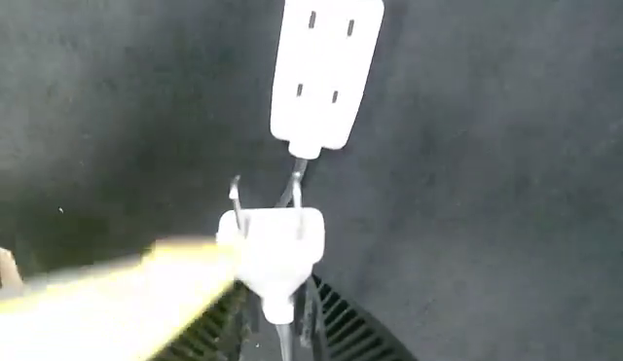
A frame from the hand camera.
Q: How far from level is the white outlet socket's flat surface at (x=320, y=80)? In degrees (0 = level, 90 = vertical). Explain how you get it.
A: Normal (right, down, forward): x=-0.05, y=0.45, z=-0.89
Up: x=-0.04, y=0.42, z=-0.90
Result: 2°
